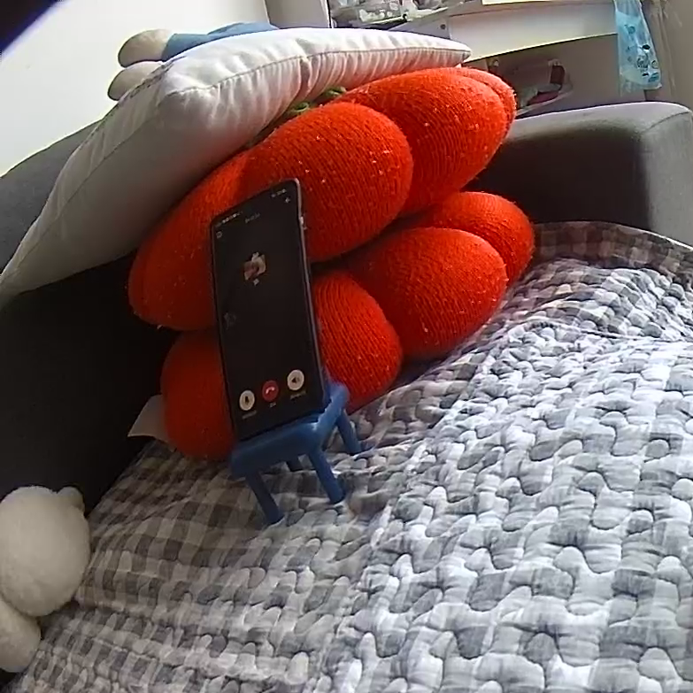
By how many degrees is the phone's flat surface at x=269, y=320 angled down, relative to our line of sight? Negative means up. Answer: -10
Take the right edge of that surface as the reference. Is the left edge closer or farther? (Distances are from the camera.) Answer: Farther
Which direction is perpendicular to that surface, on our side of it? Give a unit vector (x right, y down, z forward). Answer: [-0.42, -0.12, -0.90]
